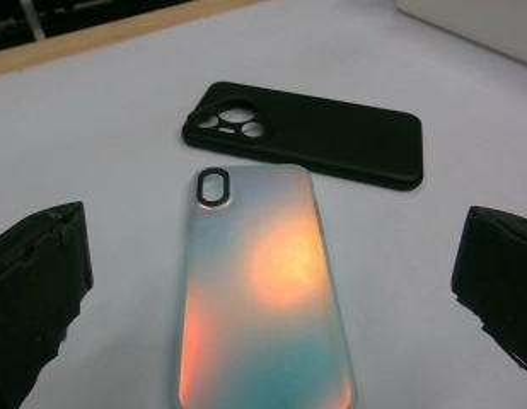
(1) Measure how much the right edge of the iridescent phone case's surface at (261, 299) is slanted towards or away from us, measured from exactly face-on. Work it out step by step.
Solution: Normal (right, down, forward): [0.08, -0.65, -0.76]
Result: Away by 5 deg.
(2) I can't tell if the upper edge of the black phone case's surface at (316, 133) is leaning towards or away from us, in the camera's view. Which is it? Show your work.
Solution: Normal (right, down, forward): [0.06, -0.64, -0.76]
Result: Away.
